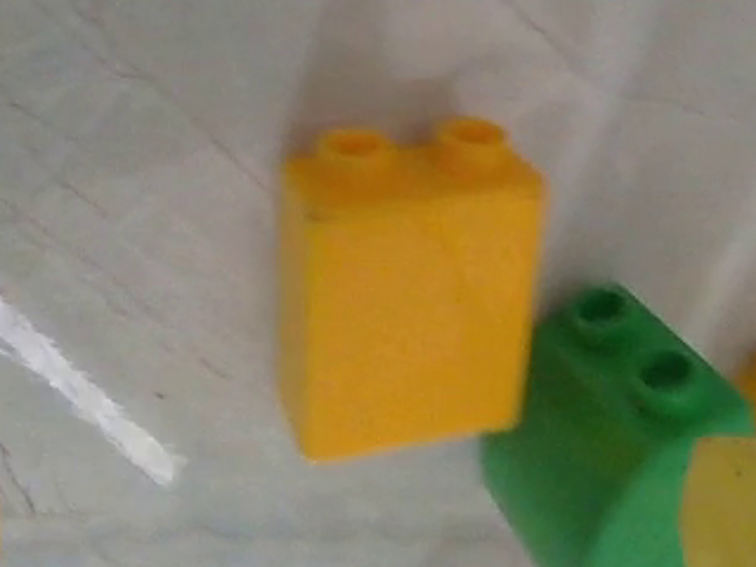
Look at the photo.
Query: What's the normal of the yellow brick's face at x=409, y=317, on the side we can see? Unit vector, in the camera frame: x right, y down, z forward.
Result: (0.31, 0.52, -0.79)
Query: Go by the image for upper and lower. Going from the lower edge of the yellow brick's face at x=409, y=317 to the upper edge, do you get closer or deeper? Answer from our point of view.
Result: closer
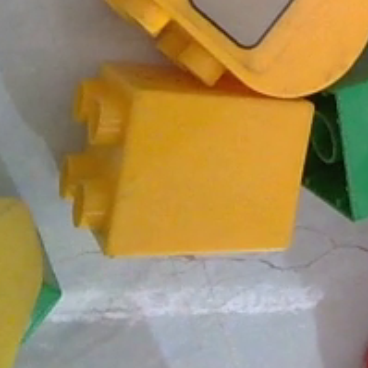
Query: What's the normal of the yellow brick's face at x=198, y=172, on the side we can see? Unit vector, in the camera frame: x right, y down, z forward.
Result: (0.30, 0.32, -0.90)
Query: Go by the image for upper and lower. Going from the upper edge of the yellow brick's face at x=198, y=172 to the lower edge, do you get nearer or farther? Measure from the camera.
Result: farther
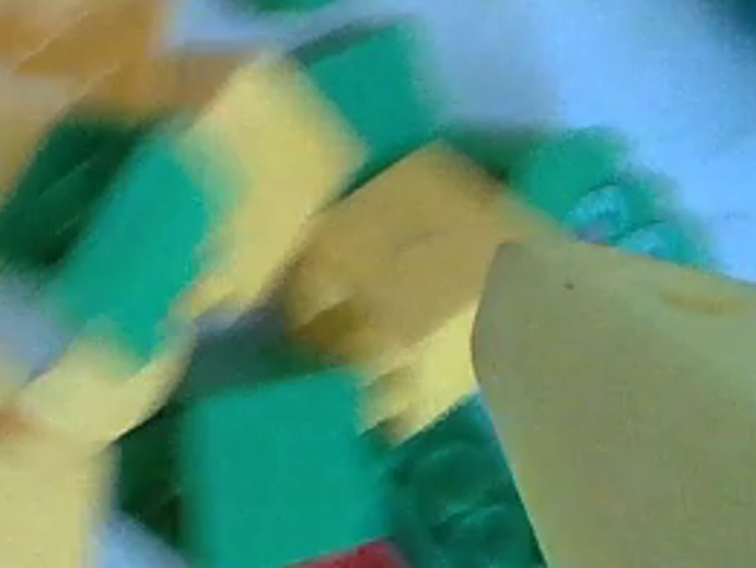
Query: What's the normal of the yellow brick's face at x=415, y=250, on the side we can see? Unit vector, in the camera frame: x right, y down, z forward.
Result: (0.09, -0.56, -0.82)
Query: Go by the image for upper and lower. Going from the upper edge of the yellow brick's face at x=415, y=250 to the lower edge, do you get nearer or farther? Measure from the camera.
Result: nearer
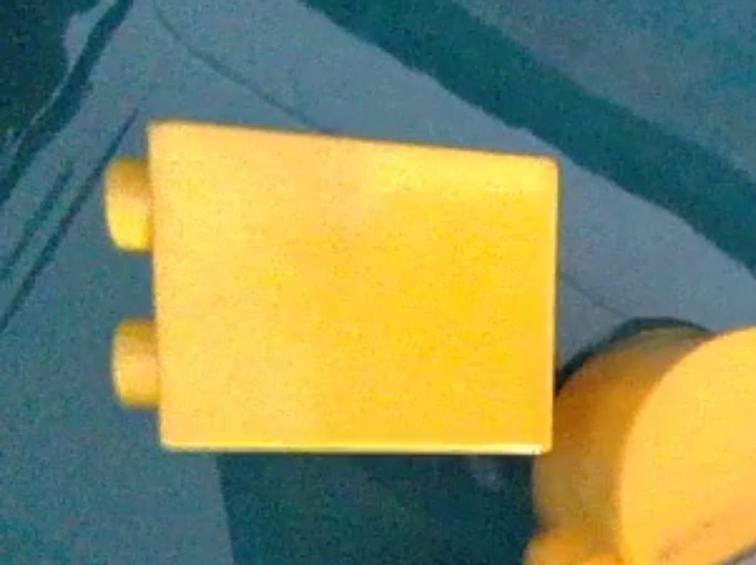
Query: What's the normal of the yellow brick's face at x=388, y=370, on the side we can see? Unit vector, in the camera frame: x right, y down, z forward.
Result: (-0.08, -0.06, -1.00)
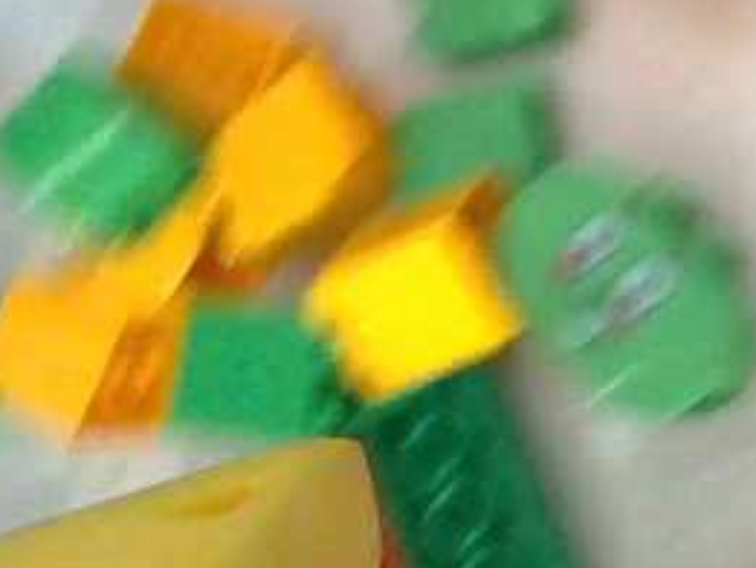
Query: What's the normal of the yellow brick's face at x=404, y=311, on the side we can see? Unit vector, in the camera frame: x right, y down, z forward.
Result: (-0.38, 0.40, -0.83)
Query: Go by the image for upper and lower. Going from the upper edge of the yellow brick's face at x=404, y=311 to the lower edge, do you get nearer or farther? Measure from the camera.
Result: farther
